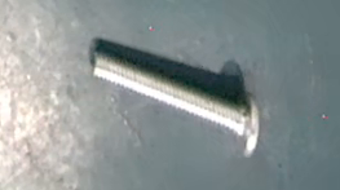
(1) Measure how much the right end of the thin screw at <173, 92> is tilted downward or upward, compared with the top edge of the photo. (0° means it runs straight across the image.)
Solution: downward by 21°
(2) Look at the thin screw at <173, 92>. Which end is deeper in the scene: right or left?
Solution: the right end
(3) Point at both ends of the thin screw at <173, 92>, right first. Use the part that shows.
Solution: <260, 126> and <91, 59>
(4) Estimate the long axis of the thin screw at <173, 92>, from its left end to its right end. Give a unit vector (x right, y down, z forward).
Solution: (0.91, 0.23, 0.33)
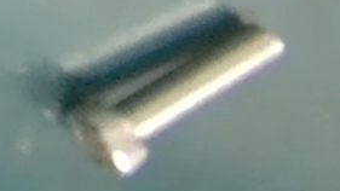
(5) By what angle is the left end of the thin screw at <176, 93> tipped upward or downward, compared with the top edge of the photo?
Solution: downward by 32°
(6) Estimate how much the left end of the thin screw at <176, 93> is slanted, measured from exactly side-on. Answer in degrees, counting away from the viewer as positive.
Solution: -40
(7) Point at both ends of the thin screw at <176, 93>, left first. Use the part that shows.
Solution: <86, 150> and <272, 33>
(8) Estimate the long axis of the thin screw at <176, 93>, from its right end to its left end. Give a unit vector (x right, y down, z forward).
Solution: (-0.60, 0.49, -0.63)
